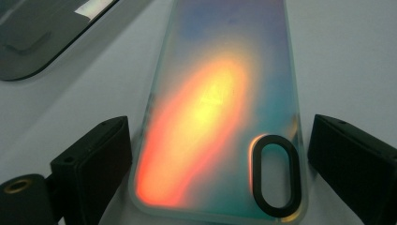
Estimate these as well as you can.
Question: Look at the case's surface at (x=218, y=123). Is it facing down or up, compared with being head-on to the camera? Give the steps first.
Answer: Normal (right, down, forward): x=0.00, y=-0.43, z=-0.90
Result: up

